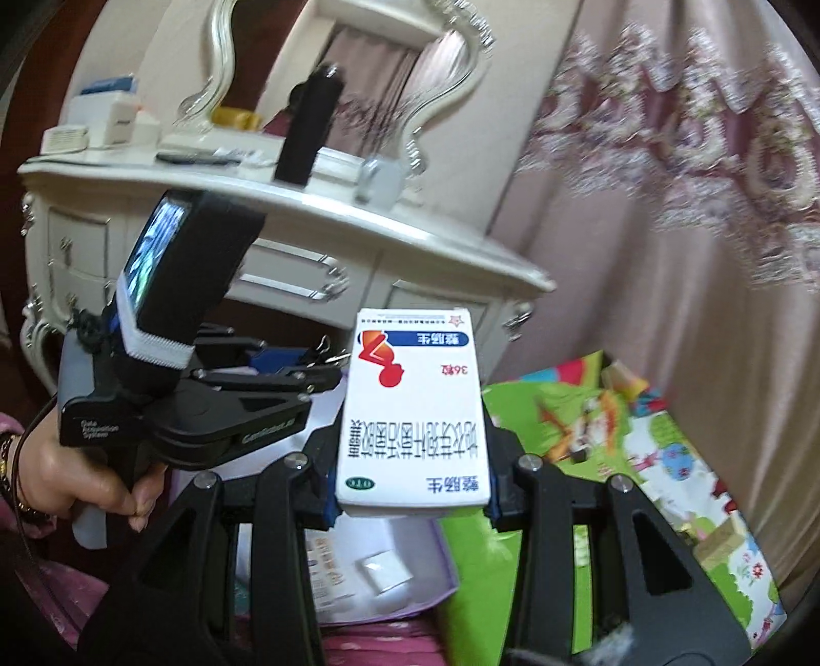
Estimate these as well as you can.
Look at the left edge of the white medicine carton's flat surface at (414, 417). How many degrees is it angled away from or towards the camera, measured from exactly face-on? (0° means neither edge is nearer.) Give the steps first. Normal (right, down, forward): [-0.01, -0.61, -0.79]
Result: 0°
